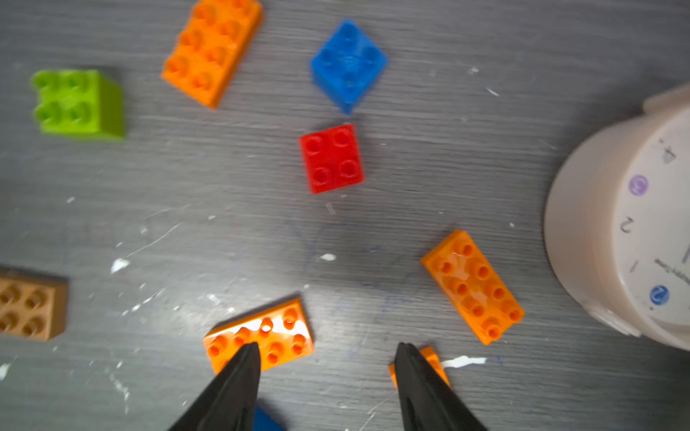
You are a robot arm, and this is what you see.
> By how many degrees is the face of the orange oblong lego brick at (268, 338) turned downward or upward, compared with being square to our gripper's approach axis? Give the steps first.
Normal (right, down, forward): x=0.01, y=-0.03, z=-1.00
Fingers: x=-0.02, y=-0.44, z=0.90
Result: 28 degrees up
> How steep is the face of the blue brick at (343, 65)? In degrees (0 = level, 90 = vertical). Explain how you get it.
Normal (right, down, forward): x=0.05, y=0.07, z=-1.00
Up: x=0.02, y=0.04, z=-1.00
Result: 2 degrees
